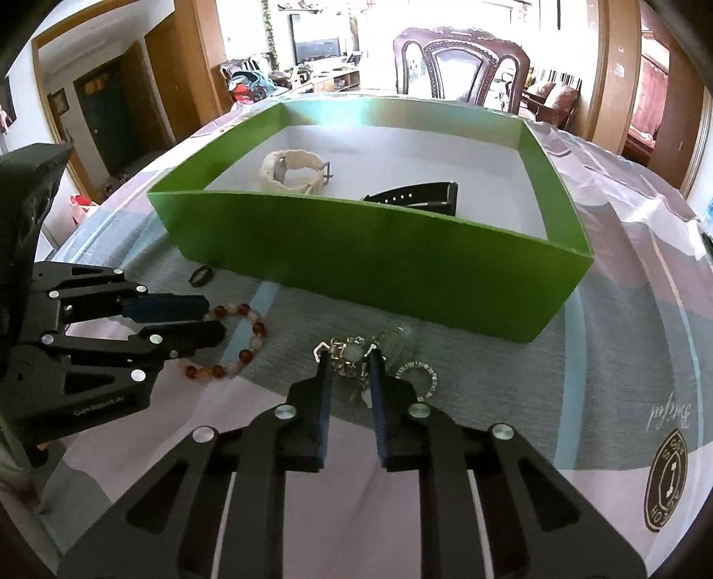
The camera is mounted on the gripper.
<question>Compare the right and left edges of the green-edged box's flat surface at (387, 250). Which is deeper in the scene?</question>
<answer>the left edge</answer>
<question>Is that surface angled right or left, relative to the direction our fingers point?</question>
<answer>left</answer>
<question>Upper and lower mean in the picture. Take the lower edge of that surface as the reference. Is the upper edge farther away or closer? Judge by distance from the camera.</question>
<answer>closer</answer>
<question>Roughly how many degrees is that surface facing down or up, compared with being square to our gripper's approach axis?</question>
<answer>down by 39°</answer>
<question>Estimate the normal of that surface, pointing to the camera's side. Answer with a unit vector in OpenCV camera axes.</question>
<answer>(-0.32, 0.76, -0.56)</answer>
